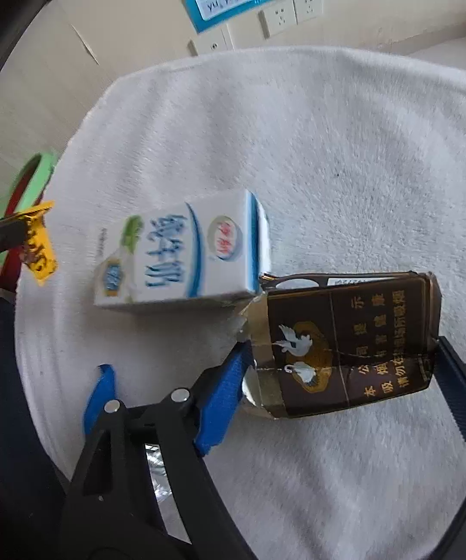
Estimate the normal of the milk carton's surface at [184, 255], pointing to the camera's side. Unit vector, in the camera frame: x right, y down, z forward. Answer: x=-0.39, y=-0.15, z=-0.91
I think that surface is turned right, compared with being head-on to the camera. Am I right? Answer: no
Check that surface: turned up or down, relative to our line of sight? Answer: up
